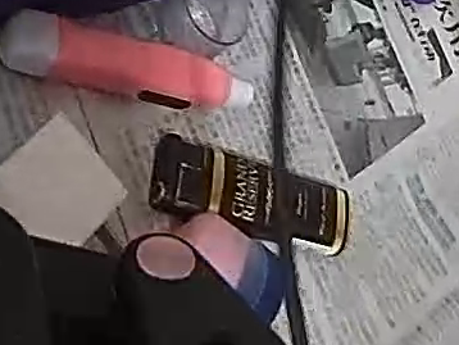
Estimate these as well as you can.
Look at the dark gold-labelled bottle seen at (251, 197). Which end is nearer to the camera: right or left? The left end
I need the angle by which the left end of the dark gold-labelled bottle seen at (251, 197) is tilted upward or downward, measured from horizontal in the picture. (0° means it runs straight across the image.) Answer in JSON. {"direction": "up", "degrees": 17}
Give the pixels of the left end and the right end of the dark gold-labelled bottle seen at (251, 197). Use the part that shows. (147, 165) and (353, 226)
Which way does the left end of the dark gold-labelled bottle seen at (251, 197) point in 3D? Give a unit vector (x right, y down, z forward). (-0.78, -0.27, -0.56)
